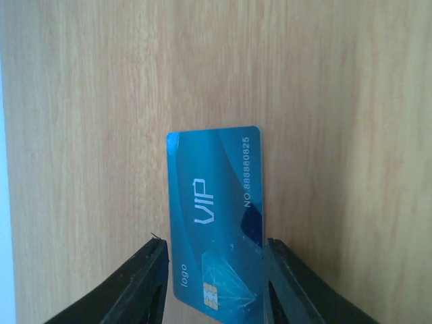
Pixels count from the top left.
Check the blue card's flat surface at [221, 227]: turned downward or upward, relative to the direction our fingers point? Up.
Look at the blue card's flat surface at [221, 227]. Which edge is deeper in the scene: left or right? Left.
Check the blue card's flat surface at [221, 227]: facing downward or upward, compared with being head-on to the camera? Down.
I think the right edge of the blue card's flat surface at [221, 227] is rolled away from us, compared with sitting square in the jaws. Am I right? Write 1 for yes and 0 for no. 0
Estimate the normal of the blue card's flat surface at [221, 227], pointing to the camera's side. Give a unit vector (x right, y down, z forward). (-0.64, 0.07, -0.76)
